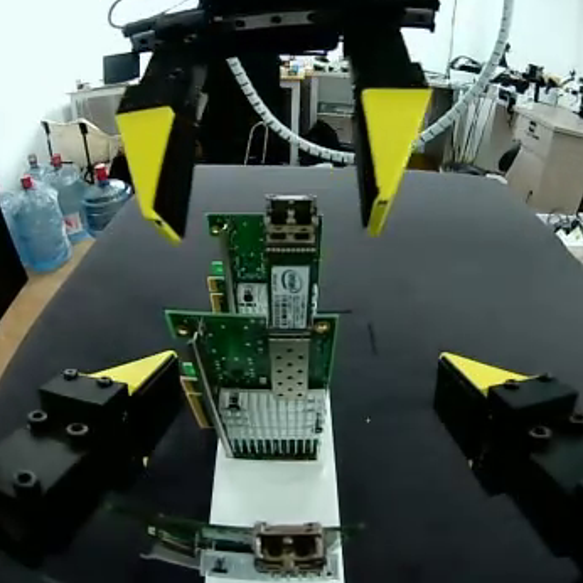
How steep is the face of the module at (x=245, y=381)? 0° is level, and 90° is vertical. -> 85 degrees.
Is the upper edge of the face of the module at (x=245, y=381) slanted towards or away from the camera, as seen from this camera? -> Towards.
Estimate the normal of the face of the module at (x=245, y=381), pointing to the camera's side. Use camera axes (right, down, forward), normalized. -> [0.00, 0.60, -0.80]
